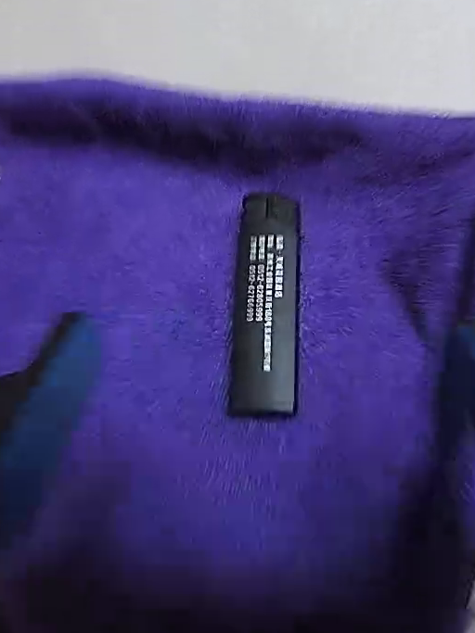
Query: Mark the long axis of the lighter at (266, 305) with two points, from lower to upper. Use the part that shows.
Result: (264, 417) and (269, 193)
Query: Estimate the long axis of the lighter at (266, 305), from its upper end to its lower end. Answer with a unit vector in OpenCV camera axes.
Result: x=-0.04, y=0.93, z=-0.36
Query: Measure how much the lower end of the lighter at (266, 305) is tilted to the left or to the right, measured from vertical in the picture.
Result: 1 degree to the left
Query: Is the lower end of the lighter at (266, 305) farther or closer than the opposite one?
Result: Closer
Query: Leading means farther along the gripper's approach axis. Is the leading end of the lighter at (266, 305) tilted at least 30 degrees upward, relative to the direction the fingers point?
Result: Yes
